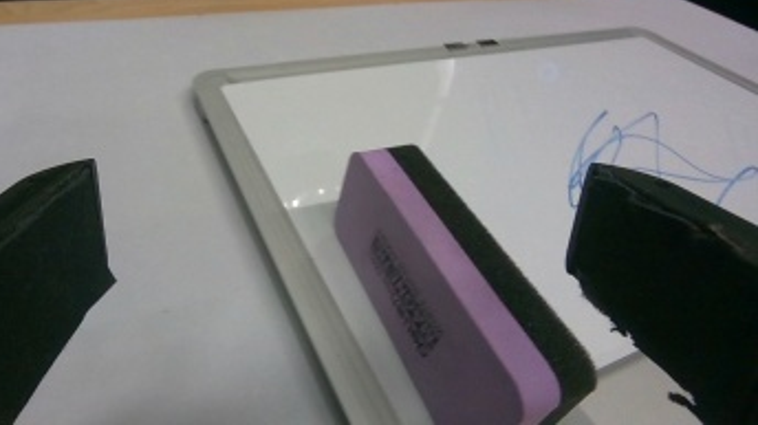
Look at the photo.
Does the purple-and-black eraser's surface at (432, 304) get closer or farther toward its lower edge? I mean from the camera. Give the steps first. Normal (right, down, forward): [-0.86, 0.16, -0.49]
Result: Farther.
